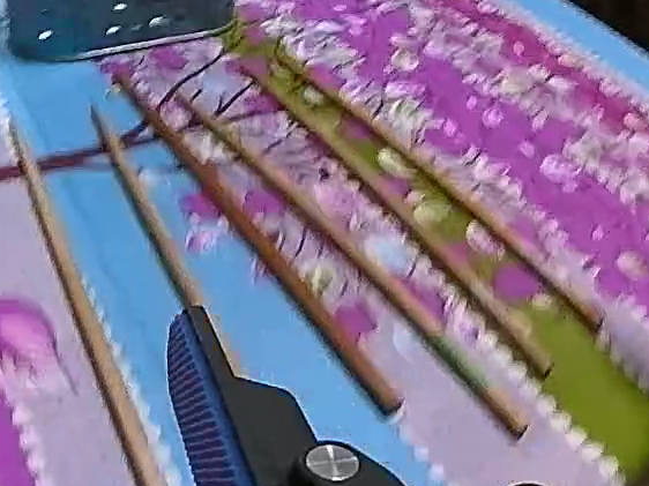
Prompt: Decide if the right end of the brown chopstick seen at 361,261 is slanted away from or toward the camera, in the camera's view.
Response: toward

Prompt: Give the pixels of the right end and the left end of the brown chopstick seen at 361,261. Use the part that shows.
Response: 525,431 and 185,97

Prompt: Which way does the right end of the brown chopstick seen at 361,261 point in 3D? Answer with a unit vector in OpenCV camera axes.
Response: [0.63, 0.61, -0.48]

